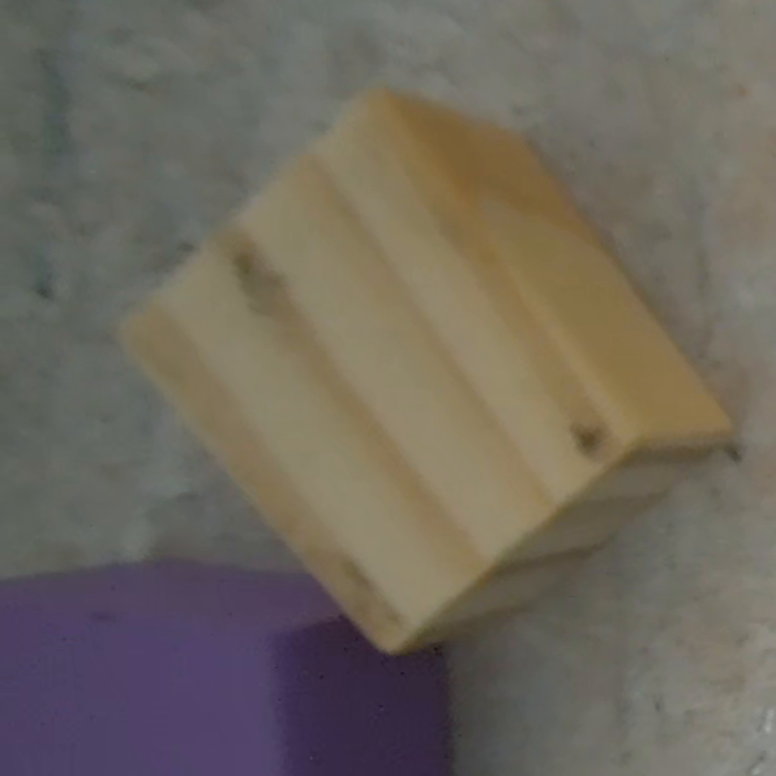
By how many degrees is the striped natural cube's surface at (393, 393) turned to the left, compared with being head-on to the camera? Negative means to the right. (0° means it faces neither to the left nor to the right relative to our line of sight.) 43
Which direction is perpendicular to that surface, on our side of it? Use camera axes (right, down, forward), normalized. x=-0.68, y=0.05, z=-0.73
